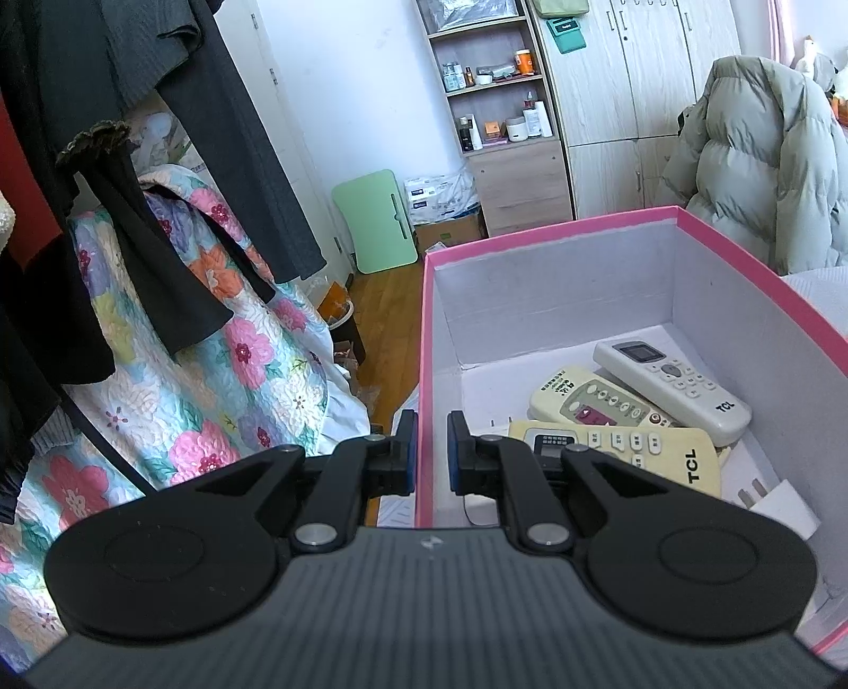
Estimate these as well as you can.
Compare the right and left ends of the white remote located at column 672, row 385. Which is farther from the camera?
left
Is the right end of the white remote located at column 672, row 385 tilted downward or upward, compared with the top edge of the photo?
down
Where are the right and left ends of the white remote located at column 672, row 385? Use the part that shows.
column 744, row 431 and column 597, row 342
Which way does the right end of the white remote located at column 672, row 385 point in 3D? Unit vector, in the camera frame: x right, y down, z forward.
x=0.45, y=0.42, z=-0.79
